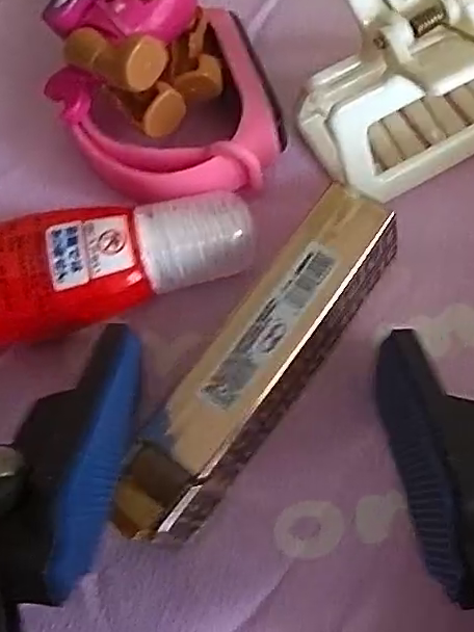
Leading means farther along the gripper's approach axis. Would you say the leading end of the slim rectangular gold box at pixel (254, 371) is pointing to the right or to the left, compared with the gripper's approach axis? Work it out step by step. Ends: upper (377, 202); lower (124, 533)
Axis, lower to upper (right, down, forward): x=0.60, y=-0.78, z=0.19
Fingers: x=0.02, y=-0.46, z=0.89
Result: to the right
